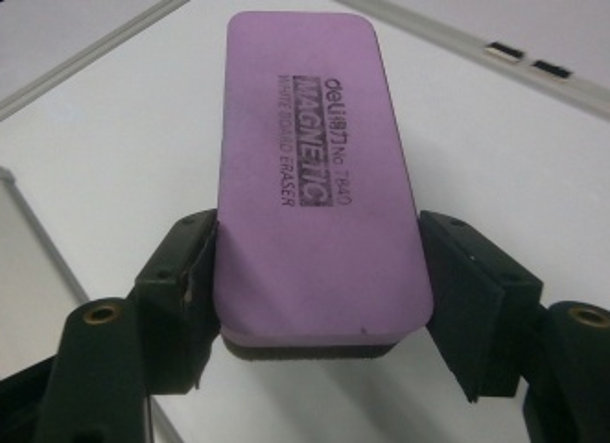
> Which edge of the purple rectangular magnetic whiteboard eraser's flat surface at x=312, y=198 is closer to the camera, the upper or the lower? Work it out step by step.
Normal (right, down, forward): x=0.09, y=-0.46, z=-0.88
Result: lower
